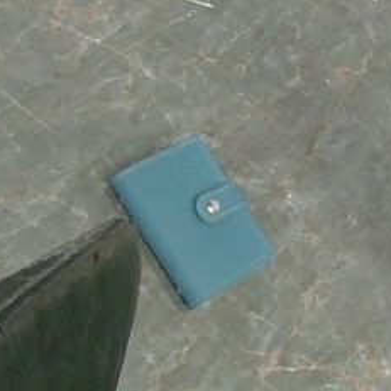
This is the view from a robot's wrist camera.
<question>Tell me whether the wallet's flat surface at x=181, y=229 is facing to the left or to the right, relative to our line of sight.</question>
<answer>To the right</answer>
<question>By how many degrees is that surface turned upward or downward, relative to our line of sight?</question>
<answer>Upward by 20°</answer>
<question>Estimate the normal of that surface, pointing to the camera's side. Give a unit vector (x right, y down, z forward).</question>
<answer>[0.35, -0.35, -0.87]</answer>
